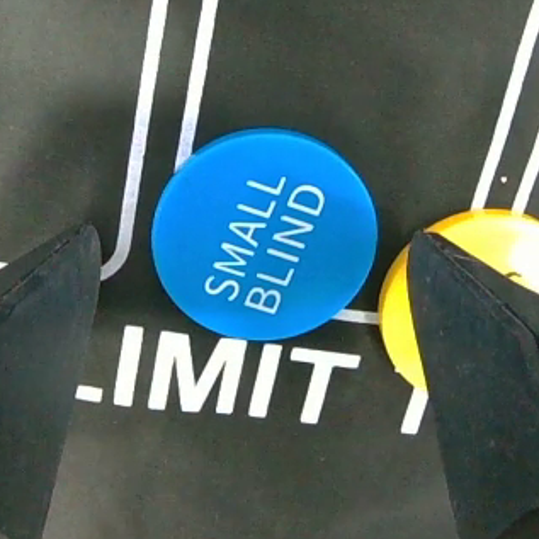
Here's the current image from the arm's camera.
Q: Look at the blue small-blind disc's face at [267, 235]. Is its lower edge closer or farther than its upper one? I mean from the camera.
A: farther
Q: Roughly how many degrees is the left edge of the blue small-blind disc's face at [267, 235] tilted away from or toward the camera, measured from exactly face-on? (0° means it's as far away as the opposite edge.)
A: toward by 5°
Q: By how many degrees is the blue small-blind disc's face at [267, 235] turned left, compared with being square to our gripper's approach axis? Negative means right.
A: -5
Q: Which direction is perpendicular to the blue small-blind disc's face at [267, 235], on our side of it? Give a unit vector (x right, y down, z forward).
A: (0.08, 0.46, -0.89)
